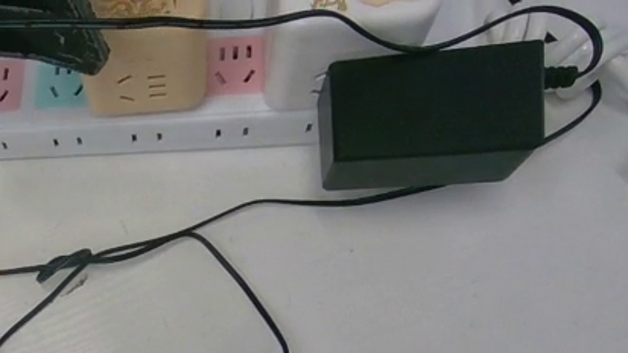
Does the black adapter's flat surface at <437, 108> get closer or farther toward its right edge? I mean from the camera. Farther
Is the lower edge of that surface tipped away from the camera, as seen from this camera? No
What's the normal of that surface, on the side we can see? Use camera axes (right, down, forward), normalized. (0.15, -0.33, -0.93)
